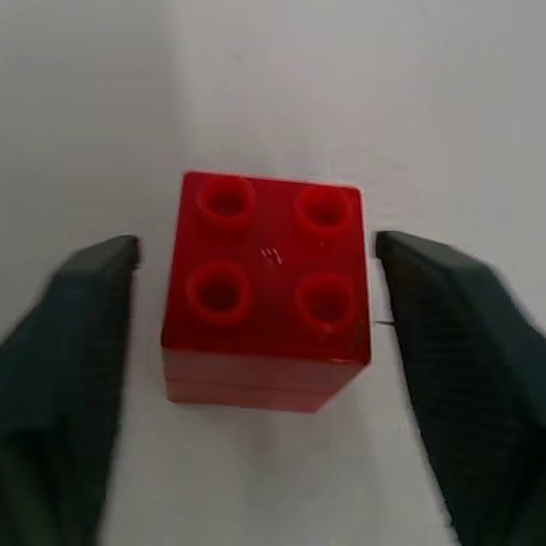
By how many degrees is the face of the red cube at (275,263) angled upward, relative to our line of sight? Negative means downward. 20
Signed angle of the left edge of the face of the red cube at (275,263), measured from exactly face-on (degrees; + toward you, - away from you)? 8
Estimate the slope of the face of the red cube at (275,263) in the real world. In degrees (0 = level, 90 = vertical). 4 degrees
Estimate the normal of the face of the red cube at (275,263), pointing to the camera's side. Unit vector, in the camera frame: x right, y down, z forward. x=0.12, y=-0.32, z=-0.94
